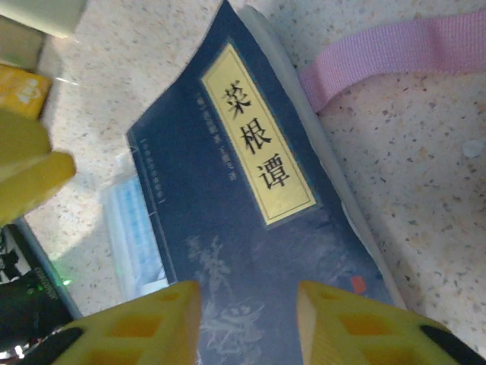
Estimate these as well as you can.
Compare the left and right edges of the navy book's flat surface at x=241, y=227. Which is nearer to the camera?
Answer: the right edge
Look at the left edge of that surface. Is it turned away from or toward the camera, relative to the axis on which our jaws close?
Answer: away from the camera
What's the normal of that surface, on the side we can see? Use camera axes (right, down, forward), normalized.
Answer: (-0.55, 0.01, -0.84)
